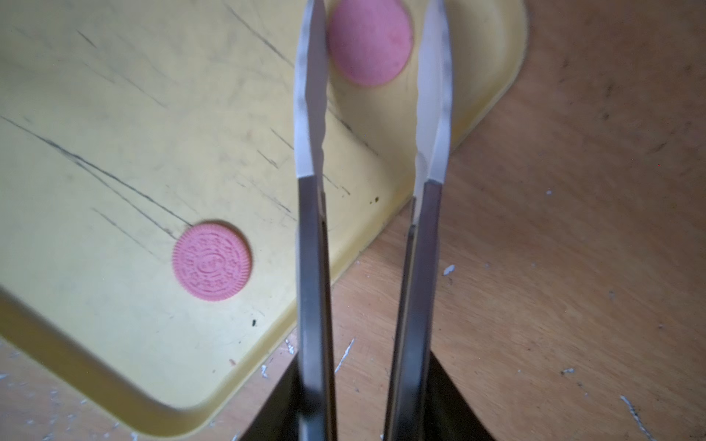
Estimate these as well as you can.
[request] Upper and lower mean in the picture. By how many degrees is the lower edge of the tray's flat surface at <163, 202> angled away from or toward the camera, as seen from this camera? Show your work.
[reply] Normal (right, down, forward): (0.03, 0.16, -0.99)
Result: Away from the camera by 7 deg
